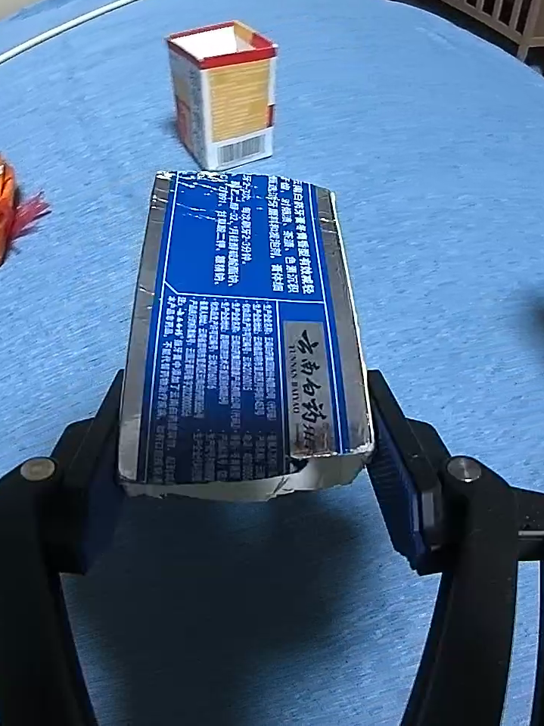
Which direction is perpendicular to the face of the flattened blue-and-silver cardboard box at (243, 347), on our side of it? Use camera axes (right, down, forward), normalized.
(0.16, -0.42, -0.89)

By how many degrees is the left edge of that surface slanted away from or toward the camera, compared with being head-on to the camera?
toward the camera by 7 degrees

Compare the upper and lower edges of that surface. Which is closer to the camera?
the lower edge

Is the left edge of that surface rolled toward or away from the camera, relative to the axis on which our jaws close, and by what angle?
toward the camera by 5 degrees

